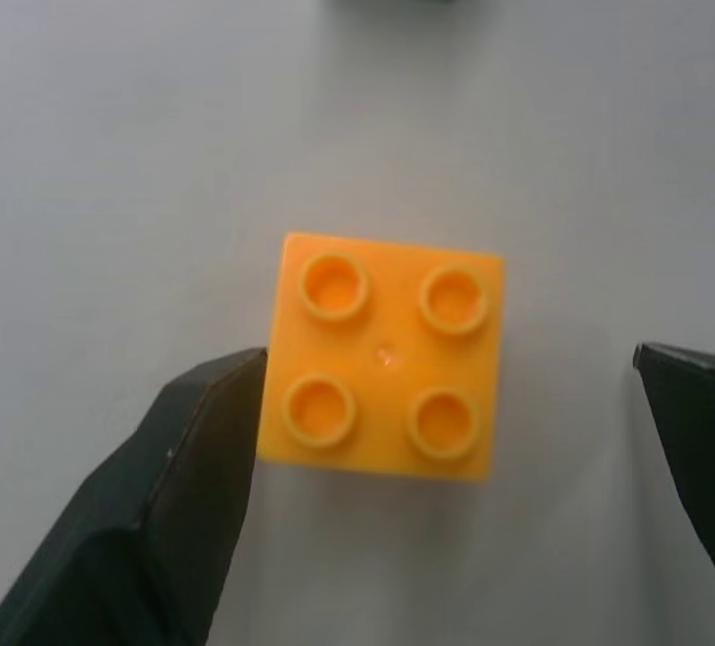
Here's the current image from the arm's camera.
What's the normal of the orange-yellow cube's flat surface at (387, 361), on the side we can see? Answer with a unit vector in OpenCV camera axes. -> [-0.07, -0.14, -0.99]
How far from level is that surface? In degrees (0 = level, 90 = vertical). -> 1 deg.
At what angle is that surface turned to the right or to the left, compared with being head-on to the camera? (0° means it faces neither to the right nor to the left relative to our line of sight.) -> 1 deg to the left.
